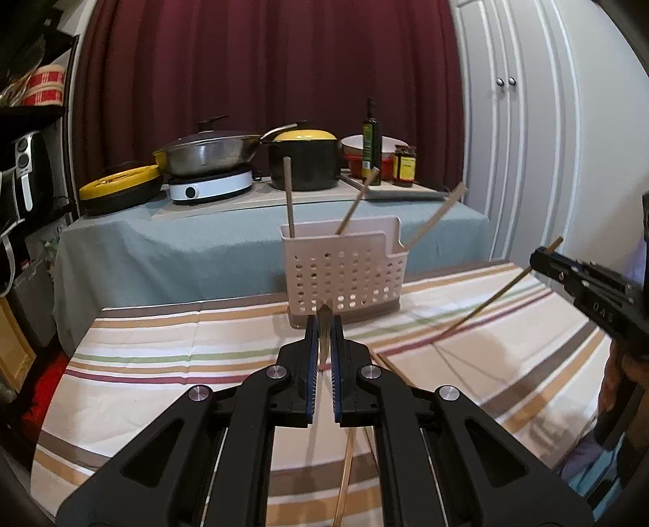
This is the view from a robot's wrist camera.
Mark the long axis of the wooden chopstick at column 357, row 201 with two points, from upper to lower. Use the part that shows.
column 376, row 168 and column 337, row 235
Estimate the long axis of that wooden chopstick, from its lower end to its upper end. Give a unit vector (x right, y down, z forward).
(0.46, -0.77, -0.44)
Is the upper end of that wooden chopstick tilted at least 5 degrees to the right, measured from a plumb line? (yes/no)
Yes
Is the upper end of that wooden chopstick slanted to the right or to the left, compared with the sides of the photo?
To the right
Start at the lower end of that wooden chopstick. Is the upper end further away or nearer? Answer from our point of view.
Nearer
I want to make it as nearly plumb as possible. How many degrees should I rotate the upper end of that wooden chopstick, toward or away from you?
Turn it toward me by 1 degree
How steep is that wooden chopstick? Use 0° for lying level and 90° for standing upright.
62 degrees
